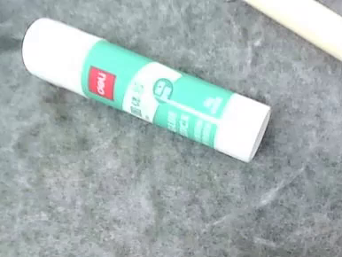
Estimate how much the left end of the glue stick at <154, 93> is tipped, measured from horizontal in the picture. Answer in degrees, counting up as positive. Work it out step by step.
Ends: left <23, 39>; right <262, 138>
Result: 22

